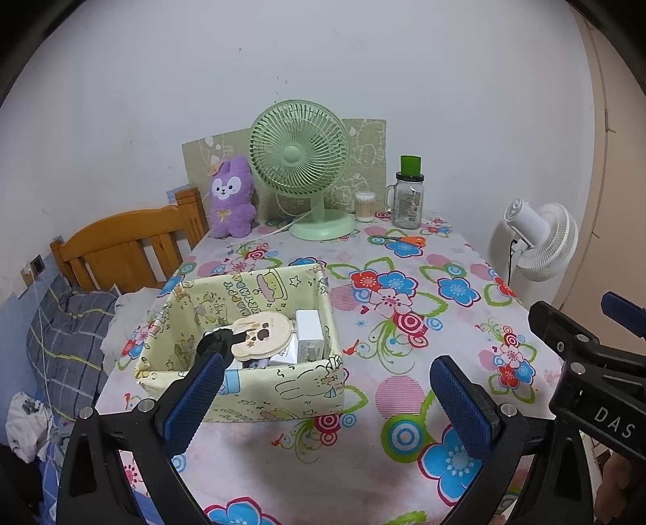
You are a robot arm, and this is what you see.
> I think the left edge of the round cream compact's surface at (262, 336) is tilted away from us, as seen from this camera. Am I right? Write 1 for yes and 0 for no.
1
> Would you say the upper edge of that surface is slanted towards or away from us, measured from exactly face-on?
away from us
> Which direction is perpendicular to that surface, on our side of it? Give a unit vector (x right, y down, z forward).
x=-0.11, y=-0.86, z=-0.49
